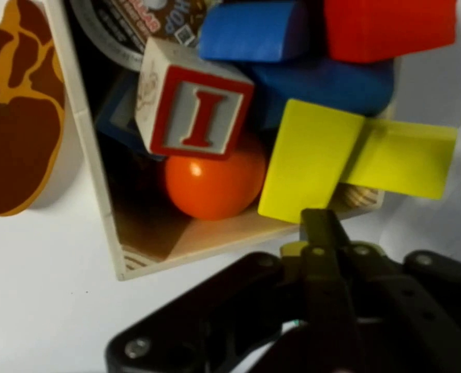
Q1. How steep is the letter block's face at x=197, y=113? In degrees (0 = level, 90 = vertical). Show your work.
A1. Normal (right, down, forward): x=0.41, y=0.51, z=-0.76
Up: x=0.32, y=0.41, z=-0.85
Result: 10°

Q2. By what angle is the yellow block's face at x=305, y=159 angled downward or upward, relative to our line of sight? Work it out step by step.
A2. Normal (right, down, forward): x=-0.08, y=0.50, z=-0.86
Result: 26° down

